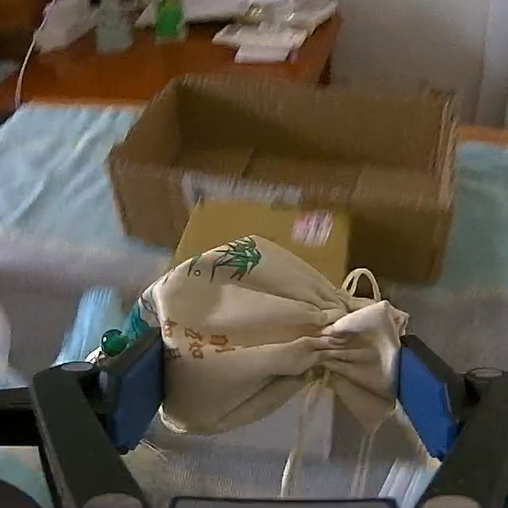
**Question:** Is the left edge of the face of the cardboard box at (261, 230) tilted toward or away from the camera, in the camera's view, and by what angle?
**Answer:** Away by 6 deg.

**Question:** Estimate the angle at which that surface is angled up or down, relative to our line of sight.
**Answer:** Up by 51 deg.

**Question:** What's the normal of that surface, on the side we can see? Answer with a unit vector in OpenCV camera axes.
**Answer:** (-0.08, -0.75, -0.66)

